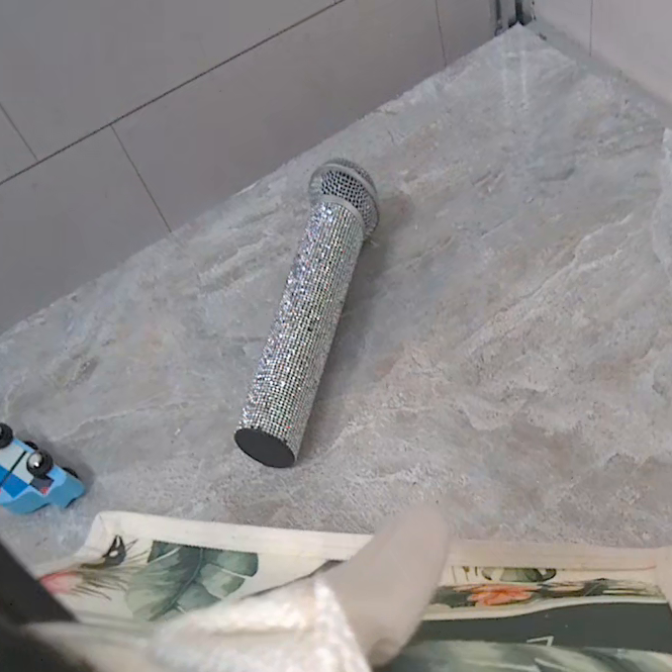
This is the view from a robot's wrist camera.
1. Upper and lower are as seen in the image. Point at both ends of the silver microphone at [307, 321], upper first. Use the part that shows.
[355, 164] and [262, 464]
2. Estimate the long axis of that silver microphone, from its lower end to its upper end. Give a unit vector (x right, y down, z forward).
x=0.27, y=-0.74, z=0.62
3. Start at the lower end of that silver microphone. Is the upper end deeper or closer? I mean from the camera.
deeper
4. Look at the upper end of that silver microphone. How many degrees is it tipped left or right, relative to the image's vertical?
17° right
